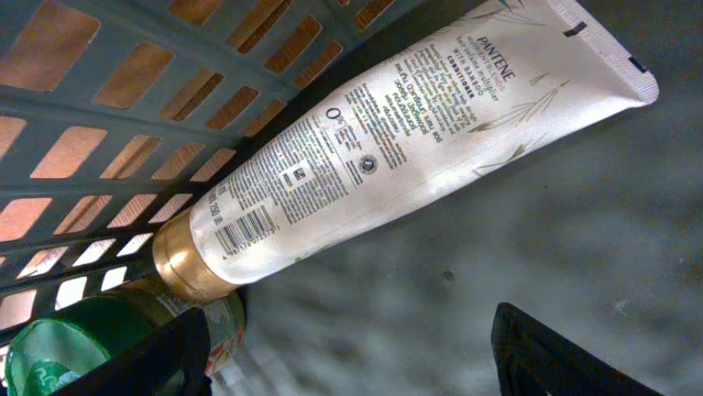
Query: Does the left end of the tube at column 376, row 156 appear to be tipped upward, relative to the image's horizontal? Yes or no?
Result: no
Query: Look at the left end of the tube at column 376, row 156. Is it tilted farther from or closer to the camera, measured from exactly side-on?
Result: farther from the camera
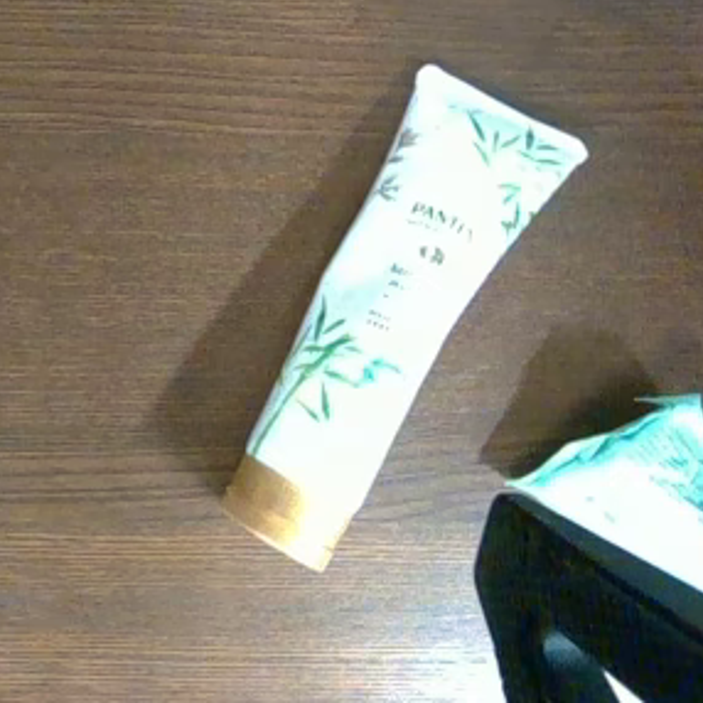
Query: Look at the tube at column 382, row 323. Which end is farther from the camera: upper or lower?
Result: the upper end
